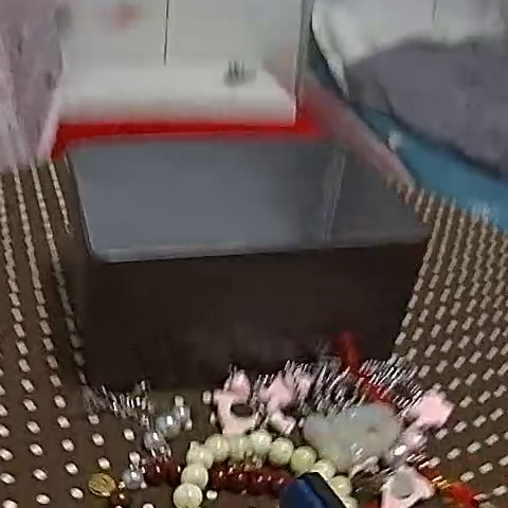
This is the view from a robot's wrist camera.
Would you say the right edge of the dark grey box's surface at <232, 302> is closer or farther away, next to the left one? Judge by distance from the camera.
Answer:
farther away
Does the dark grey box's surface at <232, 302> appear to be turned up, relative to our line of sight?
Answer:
no
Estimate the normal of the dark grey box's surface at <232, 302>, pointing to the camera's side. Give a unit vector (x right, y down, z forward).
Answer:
[0.32, 0.54, -0.78]
